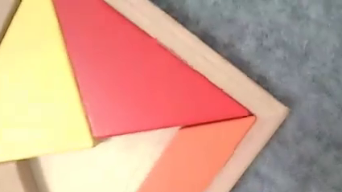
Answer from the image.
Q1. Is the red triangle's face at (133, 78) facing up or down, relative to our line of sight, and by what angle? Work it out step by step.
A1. Normal (right, down, forward): [-0.18, 0.07, -0.98]
Result: down by 2 degrees

